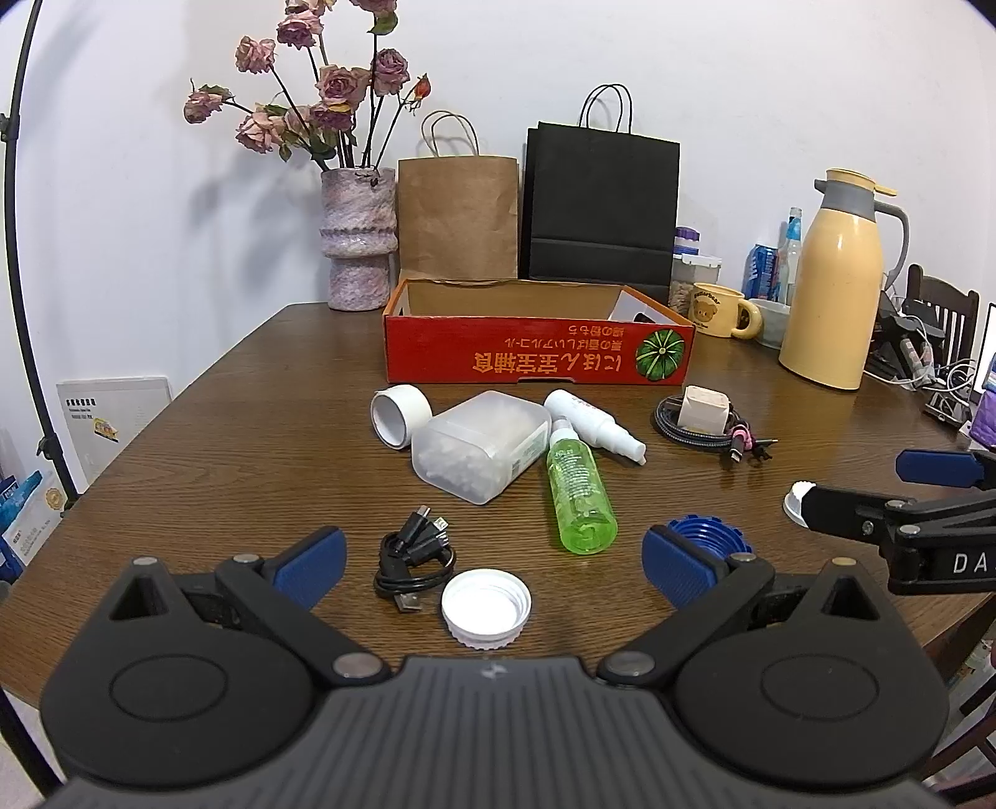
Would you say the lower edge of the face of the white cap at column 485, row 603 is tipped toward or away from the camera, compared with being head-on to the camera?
Toward
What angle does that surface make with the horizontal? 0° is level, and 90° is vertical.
7°
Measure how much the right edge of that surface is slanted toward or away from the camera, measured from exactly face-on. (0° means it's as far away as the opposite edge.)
0°
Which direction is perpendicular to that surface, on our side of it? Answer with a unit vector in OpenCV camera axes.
[0.02, -0.85, -0.53]
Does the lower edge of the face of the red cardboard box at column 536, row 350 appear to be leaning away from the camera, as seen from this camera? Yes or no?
Yes
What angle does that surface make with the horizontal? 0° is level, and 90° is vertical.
87°
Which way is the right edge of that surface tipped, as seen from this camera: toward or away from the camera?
Away
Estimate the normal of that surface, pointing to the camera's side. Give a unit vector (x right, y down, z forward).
[0.11, 0.47, -0.88]
